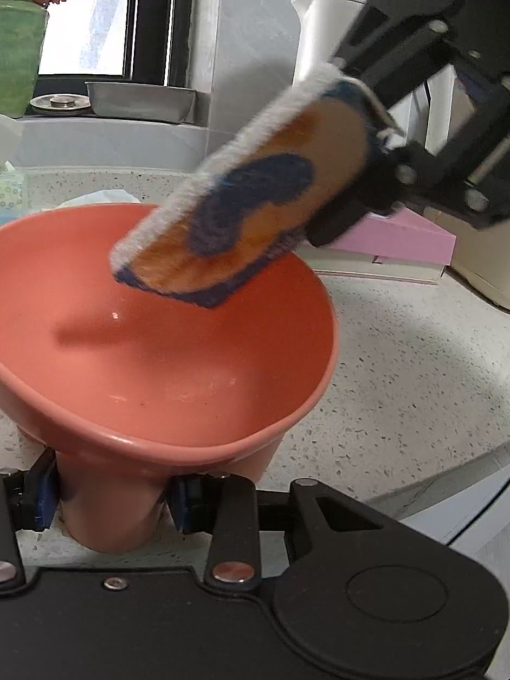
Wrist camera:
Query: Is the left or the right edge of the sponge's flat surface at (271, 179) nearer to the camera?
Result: The left edge
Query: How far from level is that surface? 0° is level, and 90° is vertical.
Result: 69 deg
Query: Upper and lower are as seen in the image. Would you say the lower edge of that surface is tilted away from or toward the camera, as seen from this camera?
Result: Away from the camera
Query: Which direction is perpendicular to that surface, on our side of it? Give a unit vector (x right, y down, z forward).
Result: x=0.30, y=0.84, z=-0.45
